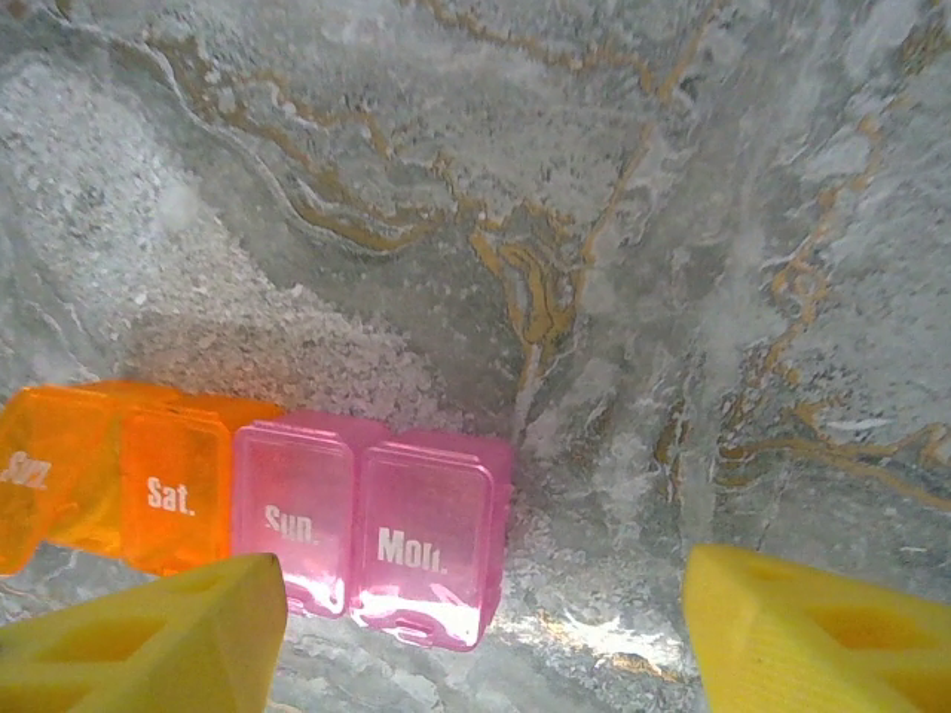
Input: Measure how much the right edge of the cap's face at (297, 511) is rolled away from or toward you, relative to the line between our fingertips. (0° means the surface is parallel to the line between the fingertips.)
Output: toward by 15 degrees
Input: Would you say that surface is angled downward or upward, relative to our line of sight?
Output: down
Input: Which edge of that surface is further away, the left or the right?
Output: left
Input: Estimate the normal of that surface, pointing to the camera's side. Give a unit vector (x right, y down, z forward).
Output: x=-0.27, y=0.10, z=-0.96
